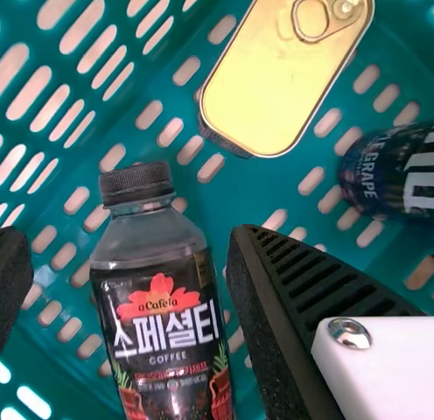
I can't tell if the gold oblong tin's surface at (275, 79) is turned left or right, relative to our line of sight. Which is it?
Right.

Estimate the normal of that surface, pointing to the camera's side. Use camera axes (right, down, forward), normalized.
(0.15, 0.08, -0.98)

